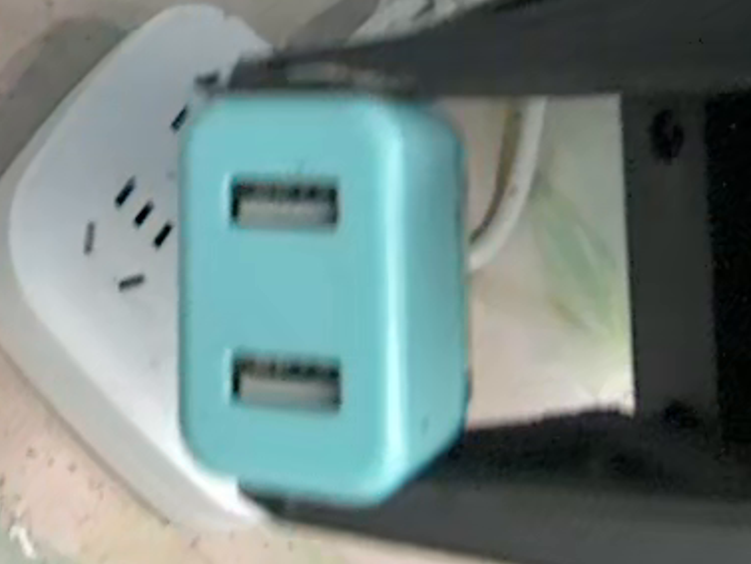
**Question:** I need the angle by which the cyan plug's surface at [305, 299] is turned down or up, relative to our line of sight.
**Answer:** down by 5°

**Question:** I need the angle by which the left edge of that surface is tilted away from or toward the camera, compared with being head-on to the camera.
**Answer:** away from the camera by 15°

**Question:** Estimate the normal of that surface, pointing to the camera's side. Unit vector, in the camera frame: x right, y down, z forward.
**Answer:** (-0.21, 0.07, -0.98)

